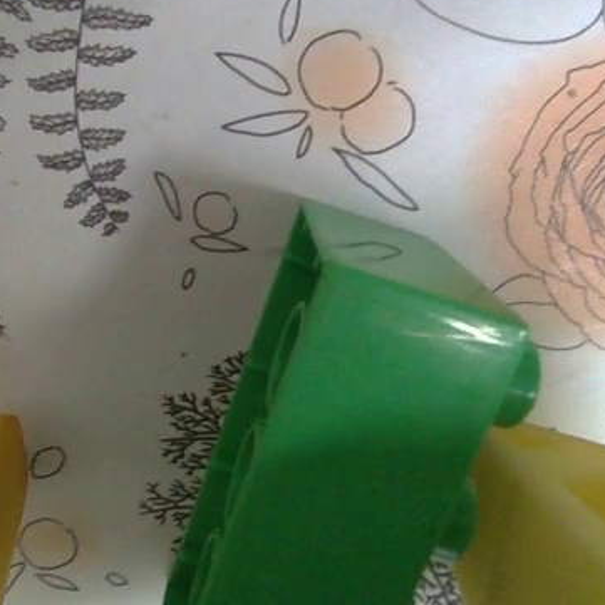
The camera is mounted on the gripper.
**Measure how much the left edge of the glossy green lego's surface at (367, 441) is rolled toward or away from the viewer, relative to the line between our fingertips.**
away from the viewer by 1°

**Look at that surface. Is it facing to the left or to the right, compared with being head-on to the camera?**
to the right

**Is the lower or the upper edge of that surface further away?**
the lower edge

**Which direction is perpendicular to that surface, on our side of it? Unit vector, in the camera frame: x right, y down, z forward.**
x=0.09, y=0.34, z=-0.94

